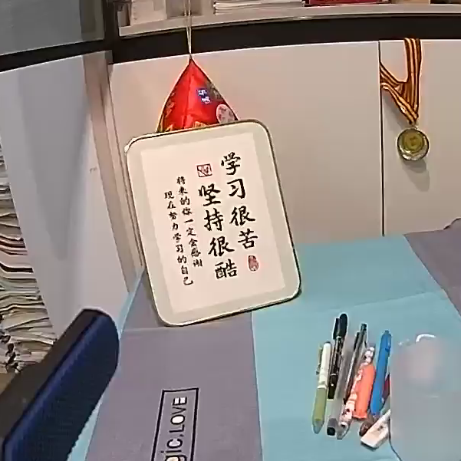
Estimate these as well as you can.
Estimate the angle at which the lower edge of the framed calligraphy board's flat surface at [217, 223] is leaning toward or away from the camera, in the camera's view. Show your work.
Normal (right, down, forward): [0.16, -0.05, -0.99]
Result: 4° toward
